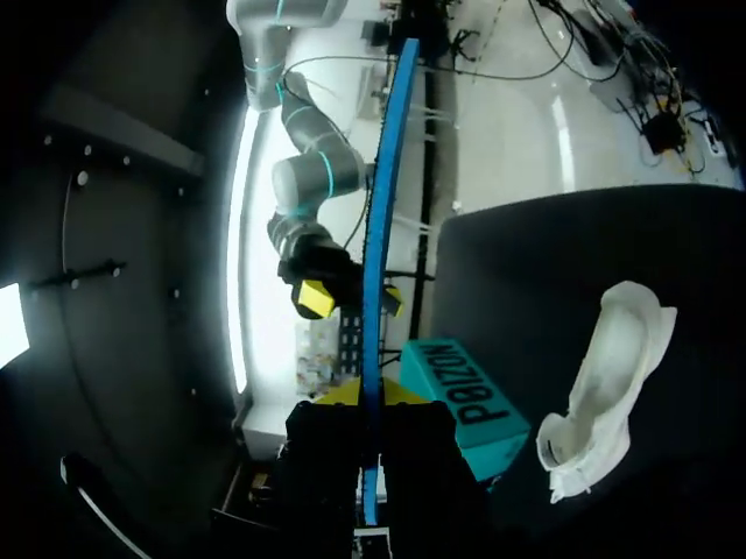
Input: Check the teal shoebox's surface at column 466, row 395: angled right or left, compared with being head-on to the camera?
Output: Right.
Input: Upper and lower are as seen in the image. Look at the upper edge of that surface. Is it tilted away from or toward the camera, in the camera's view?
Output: Away from the camera.
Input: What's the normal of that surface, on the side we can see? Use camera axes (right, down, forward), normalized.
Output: [0.07, -0.97, -0.22]
